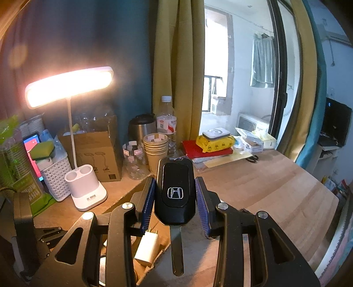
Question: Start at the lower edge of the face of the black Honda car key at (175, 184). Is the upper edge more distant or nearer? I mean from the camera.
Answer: more distant

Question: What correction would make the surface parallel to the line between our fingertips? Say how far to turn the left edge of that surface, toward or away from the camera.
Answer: turn it away from the camera by 5°

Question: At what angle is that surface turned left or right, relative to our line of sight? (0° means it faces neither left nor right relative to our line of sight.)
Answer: right by 7°

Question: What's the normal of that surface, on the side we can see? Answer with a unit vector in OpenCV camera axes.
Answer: x=0.11, y=-0.66, z=-0.75

